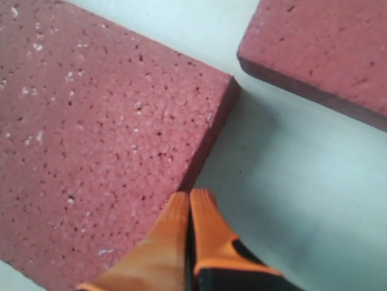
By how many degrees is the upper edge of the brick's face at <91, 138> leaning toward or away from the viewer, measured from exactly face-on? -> toward the viewer by 4°
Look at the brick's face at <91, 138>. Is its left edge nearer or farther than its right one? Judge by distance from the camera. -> farther
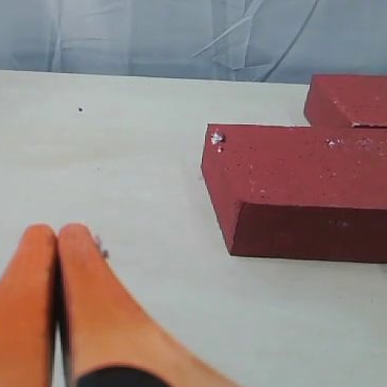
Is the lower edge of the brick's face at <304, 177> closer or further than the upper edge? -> closer
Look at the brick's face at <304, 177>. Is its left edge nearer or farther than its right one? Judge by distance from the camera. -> nearer
